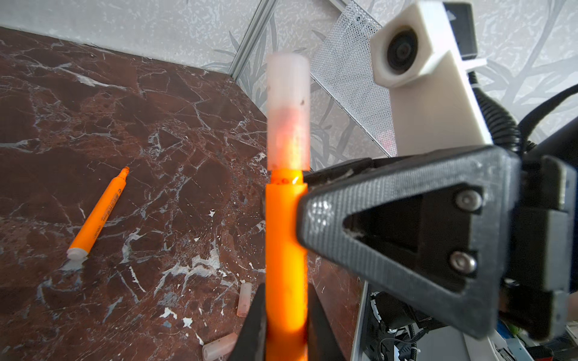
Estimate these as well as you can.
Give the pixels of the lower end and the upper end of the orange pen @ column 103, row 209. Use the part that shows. column 73, row 259 and column 128, row 167
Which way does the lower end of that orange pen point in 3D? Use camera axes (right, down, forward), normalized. (0.15, 0.70, -0.70)
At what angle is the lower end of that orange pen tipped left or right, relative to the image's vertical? Left by 30 degrees
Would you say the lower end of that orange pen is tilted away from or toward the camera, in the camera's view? Toward
